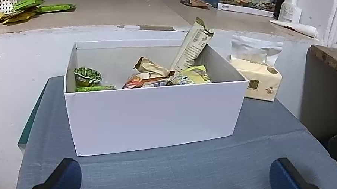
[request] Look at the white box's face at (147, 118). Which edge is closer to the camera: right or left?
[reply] left
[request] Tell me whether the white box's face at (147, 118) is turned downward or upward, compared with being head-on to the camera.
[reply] down
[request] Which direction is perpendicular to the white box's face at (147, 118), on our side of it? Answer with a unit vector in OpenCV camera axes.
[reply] (0.29, 0.55, -0.79)
